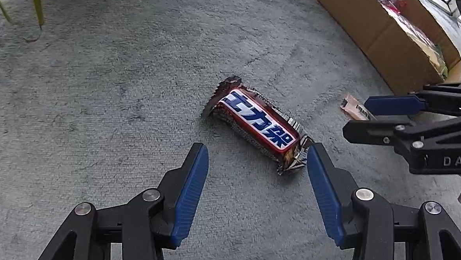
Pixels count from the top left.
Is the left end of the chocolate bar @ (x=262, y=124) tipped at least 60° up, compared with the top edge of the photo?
No
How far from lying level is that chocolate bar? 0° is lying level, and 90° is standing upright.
5°
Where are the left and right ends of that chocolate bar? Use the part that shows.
(x=216, y=87) and (x=308, y=160)
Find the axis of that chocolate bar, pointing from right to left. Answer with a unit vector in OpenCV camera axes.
[-0.78, -0.62, -0.05]
